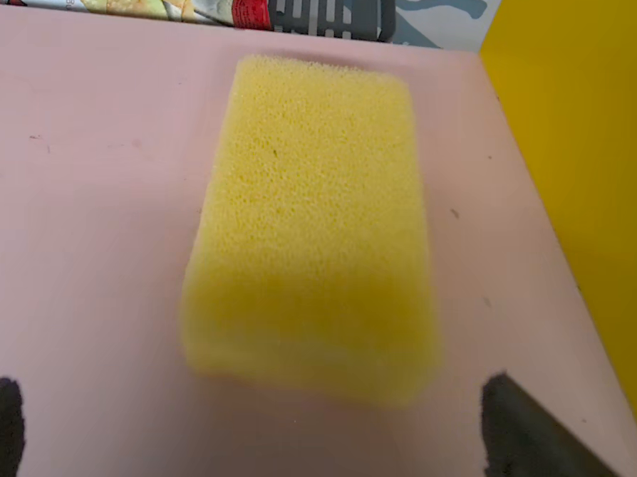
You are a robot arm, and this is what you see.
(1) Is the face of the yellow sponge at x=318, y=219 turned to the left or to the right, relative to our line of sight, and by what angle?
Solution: 12° right
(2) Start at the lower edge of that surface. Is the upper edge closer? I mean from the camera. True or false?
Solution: false
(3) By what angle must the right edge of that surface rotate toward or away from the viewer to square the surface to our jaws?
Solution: turn it 3° toward the viewer
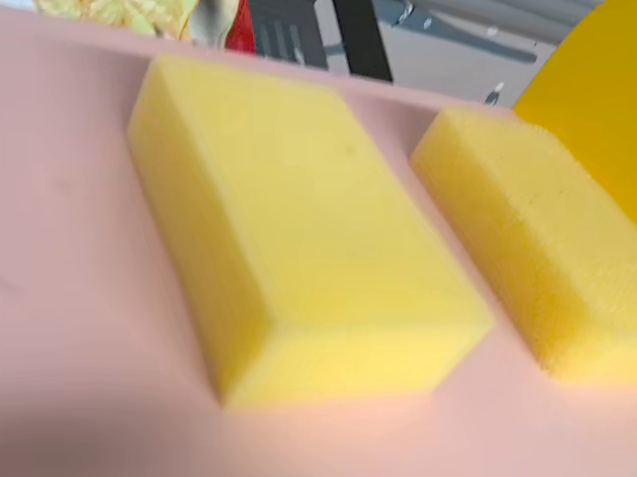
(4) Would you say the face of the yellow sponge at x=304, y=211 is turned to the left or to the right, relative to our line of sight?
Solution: right
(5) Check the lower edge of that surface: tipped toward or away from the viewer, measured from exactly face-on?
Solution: toward
